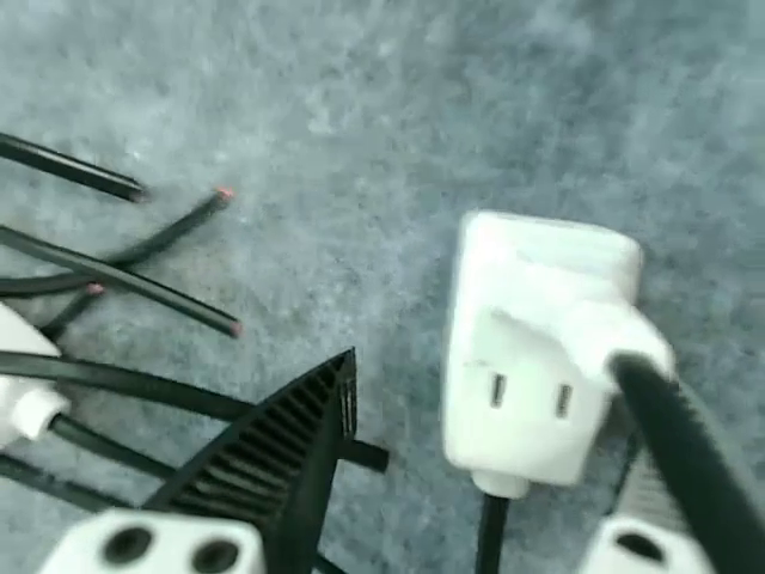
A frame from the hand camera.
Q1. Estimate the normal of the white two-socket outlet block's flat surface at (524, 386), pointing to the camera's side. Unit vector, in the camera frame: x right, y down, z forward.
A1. [-0.19, 0.17, -0.97]

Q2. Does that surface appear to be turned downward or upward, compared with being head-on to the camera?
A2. Down.

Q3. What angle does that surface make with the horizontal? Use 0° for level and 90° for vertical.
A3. 2 deg.

